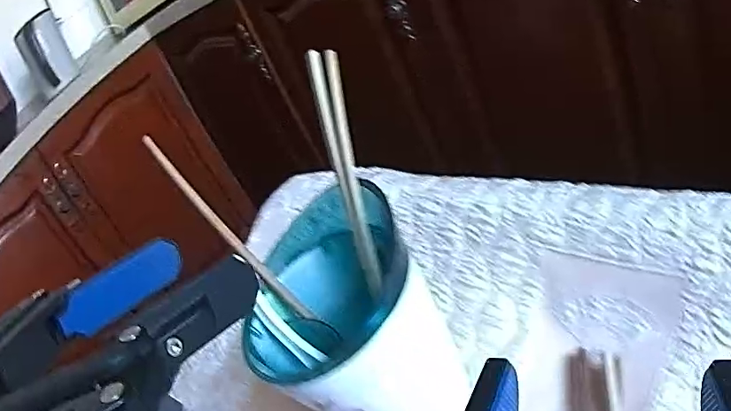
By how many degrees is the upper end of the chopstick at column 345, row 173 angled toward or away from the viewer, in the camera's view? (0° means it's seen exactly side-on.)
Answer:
0 degrees
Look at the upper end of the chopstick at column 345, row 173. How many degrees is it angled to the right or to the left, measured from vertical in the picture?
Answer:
13 degrees to the left
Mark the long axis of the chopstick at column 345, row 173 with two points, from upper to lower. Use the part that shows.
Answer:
column 320, row 47 and column 379, row 298
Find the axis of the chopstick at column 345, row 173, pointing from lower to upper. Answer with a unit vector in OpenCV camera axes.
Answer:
x=-0.26, y=-0.96, z=-0.06
